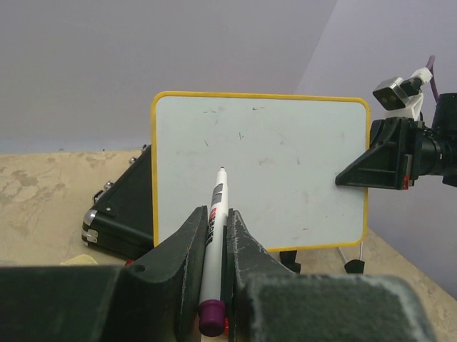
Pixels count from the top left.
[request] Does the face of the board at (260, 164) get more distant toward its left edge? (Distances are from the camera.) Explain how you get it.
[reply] Normal (right, down, forward): [0.16, 0.05, -0.99]
Result: No
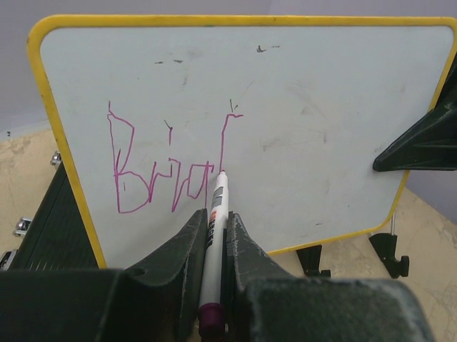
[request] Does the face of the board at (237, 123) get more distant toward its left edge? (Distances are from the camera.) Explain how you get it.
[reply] Normal (right, down, forward): [0.29, 0.46, -0.84]
Result: No
